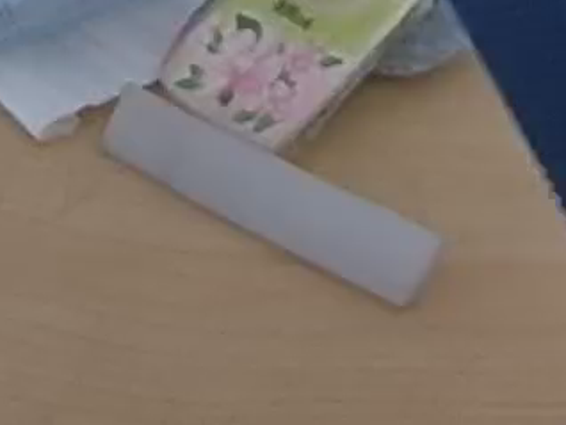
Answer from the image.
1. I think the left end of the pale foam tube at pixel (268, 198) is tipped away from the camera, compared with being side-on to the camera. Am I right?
yep
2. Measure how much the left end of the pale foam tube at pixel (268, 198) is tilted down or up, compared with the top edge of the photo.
up by 27°
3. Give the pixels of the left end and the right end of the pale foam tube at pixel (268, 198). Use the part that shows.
(110, 111) and (429, 276)
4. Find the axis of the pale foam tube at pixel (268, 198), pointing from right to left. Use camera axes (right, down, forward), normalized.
[-0.83, -0.48, 0.28]
